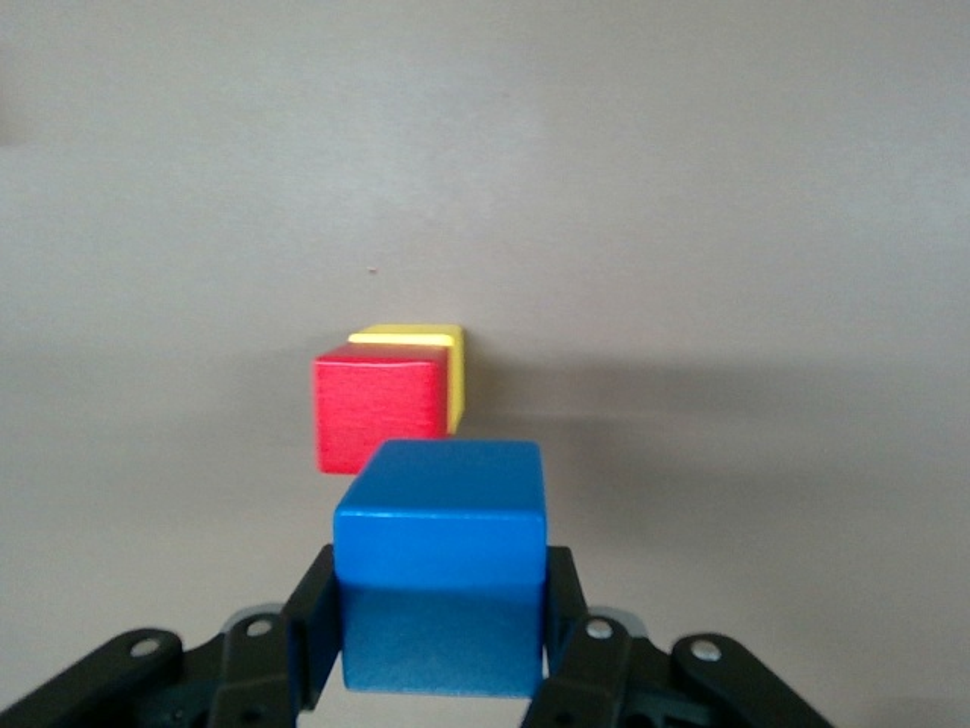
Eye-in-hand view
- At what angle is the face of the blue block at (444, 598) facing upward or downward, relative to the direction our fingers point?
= downward by 5 degrees
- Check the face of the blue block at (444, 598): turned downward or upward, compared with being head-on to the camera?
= downward
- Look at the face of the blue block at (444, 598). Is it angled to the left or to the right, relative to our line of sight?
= to the left
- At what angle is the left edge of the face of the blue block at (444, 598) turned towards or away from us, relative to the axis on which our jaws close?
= away from us by 5 degrees
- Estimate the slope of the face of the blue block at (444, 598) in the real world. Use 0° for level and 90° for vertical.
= 2 degrees
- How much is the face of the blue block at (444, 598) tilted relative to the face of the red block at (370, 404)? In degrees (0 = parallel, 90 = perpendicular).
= 3 degrees
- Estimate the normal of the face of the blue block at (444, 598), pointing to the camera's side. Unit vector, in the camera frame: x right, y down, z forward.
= x=-0.08, y=0.20, z=-0.98
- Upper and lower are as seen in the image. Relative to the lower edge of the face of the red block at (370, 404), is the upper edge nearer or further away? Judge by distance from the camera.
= nearer
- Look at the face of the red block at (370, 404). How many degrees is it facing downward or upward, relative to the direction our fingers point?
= downward by 7 degrees
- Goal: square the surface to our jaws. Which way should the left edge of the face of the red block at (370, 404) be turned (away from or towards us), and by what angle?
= turn it towards us by 3 degrees
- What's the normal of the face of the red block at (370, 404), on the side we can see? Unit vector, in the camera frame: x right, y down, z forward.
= x=-0.05, y=0.24, z=-0.97
